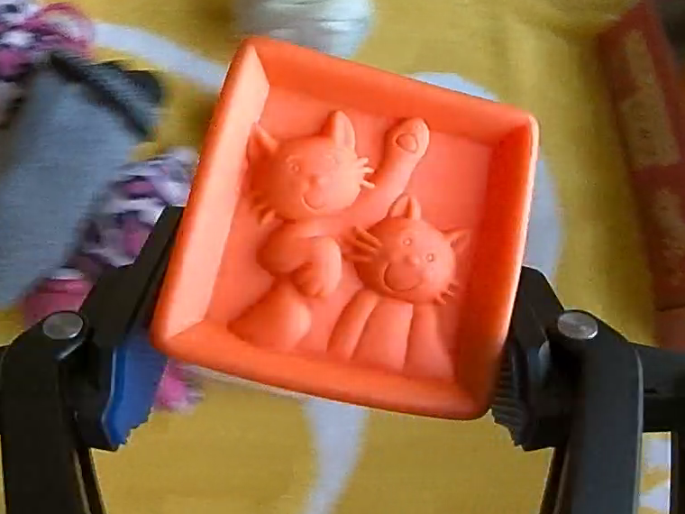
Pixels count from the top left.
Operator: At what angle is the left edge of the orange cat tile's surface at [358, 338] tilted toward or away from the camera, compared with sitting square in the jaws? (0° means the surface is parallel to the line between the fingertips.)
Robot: toward by 5 degrees
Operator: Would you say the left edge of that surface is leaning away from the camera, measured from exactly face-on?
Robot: no
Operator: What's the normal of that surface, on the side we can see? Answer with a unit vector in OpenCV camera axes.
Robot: [0.13, -0.09, -0.99]
